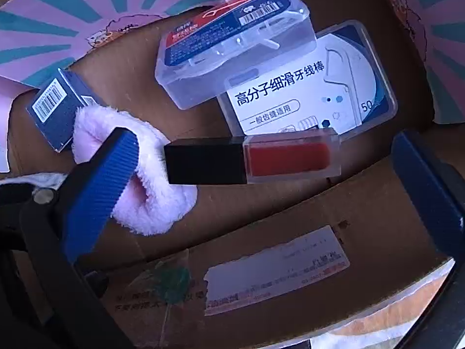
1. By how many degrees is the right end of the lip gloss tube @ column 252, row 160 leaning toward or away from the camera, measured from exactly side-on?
8° toward the camera
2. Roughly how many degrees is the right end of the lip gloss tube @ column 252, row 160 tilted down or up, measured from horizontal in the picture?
5° up
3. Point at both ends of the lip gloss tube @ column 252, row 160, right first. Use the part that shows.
column 340, row 149 and column 164, row 163
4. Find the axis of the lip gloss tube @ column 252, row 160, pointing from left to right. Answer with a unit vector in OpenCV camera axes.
x=0.98, y=-0.07, z=-0.19
